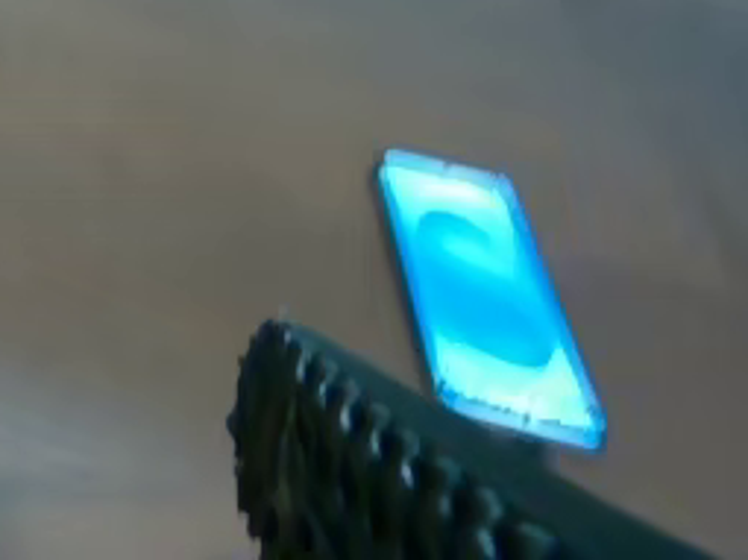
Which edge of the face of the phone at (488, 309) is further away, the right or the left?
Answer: right
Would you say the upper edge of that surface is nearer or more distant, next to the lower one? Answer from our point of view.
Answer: more distant
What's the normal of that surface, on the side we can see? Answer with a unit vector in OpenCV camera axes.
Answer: x=0.47, y=-0.57, z=-0.67
